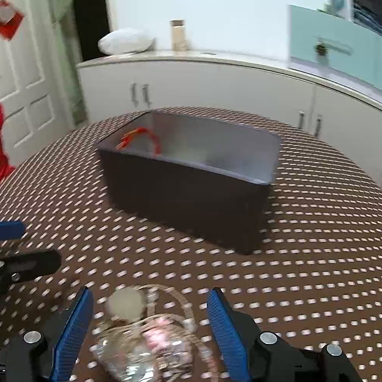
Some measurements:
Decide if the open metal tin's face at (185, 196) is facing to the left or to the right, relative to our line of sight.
Left
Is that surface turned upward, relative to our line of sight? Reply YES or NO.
NO
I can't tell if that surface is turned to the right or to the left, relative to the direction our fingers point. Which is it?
Left
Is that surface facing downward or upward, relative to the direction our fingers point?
Down
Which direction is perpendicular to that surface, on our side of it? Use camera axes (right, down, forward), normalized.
x=-0.39, y=0.55, z=-0.74
